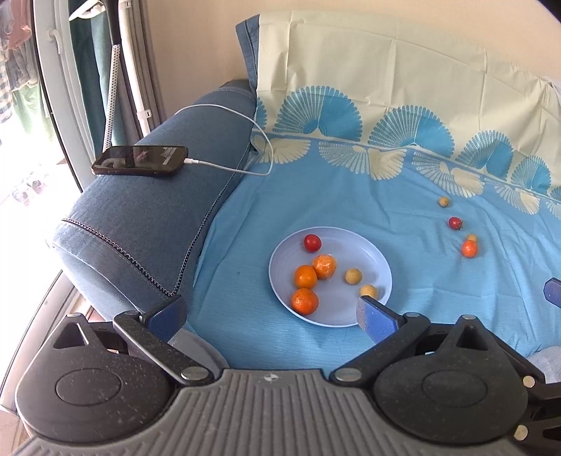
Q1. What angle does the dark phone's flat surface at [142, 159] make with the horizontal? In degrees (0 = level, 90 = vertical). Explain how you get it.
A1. Normal (right, down, forward): x=0.14, y=-0.68, z=-0.72
Up: x=0.00, y=-0.72, z=-0.70
Result: 8 deg.

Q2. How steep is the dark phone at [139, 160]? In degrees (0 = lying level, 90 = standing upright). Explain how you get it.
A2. Ends: right [187, 161]; left [91, 161]
Axis, left to right (right, down, forward): x=0.99, y=0.07, z=0.12
Up: x=0.00, y=-0.72, z=-0.70
Result: 8 deg.

